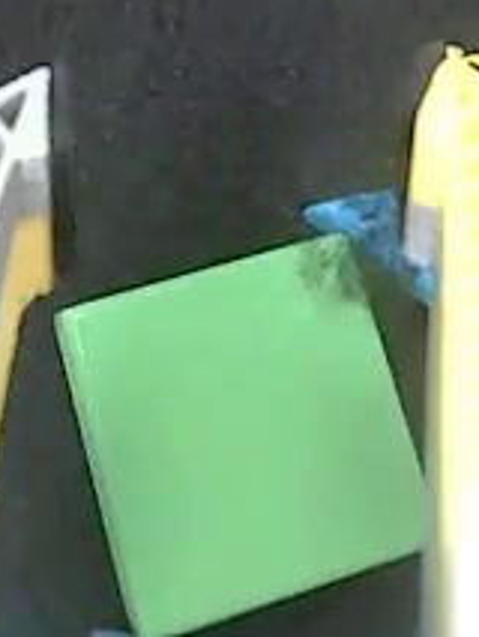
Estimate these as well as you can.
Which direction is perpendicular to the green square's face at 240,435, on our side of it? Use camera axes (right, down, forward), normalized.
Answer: x=0.21, y=-0.08, z=-0.97
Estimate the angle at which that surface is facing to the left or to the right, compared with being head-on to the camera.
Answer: 12° right.
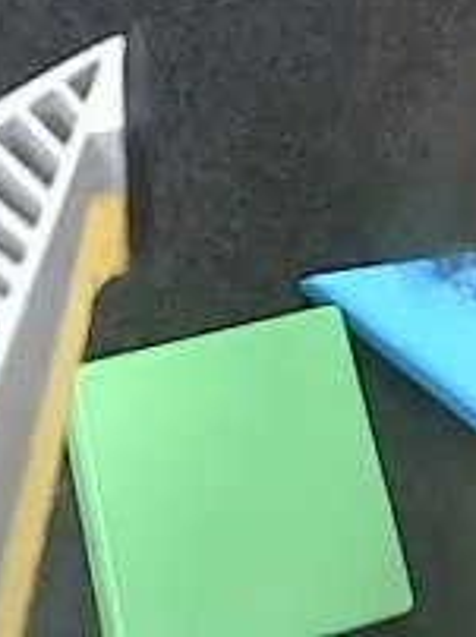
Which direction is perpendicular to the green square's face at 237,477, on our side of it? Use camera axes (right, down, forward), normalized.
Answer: x=0.27, y=-0.09, z=-0.96
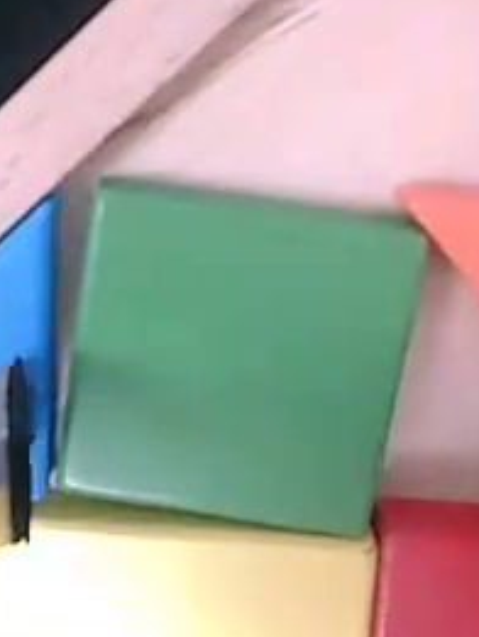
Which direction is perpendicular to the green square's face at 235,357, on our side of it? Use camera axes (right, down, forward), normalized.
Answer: x=0.06, y=0.32, z=-0.94
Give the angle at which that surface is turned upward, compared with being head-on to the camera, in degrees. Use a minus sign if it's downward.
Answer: -21
